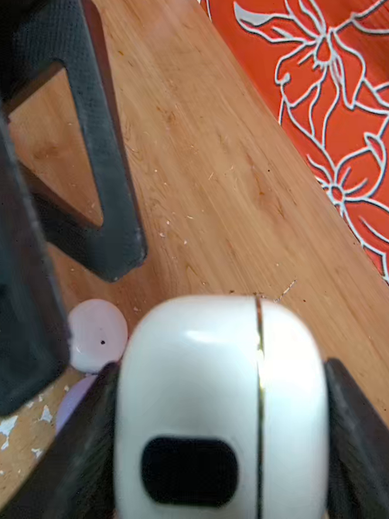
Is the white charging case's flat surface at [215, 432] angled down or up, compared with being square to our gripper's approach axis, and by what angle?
up by 33 deg
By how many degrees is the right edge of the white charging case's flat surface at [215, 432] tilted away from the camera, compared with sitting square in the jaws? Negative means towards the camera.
-1
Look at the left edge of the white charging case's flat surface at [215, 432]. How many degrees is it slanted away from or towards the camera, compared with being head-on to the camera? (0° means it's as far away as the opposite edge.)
away by 1 deg
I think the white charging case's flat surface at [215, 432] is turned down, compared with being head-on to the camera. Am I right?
yes
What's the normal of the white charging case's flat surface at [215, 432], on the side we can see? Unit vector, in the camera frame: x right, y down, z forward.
x=-0.08, y=0.13, z=-0.99
